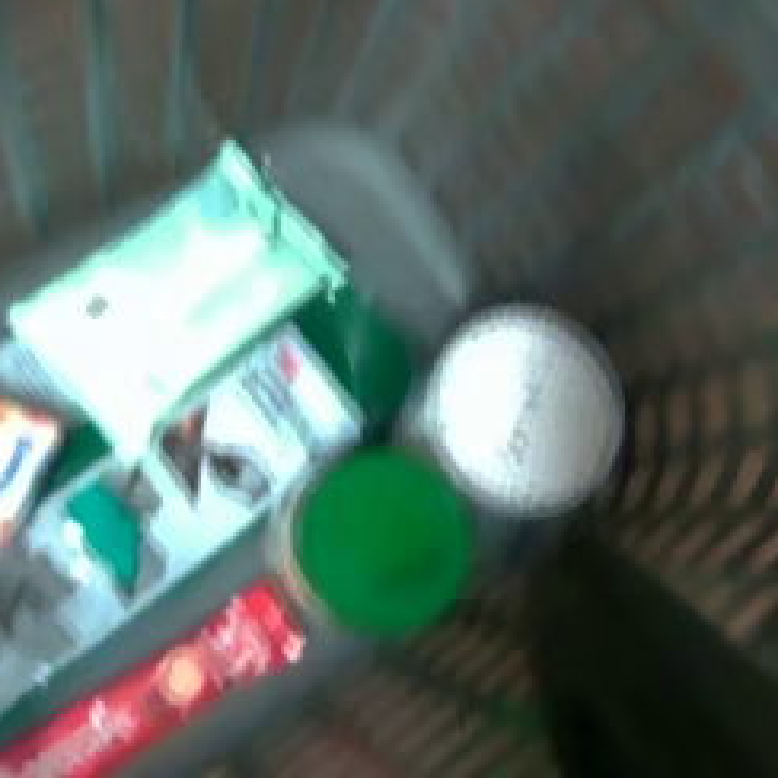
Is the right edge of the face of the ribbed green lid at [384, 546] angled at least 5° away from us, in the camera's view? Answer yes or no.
yes

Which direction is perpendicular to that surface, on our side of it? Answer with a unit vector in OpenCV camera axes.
x=0.25, y=-0.24, z=-0.94

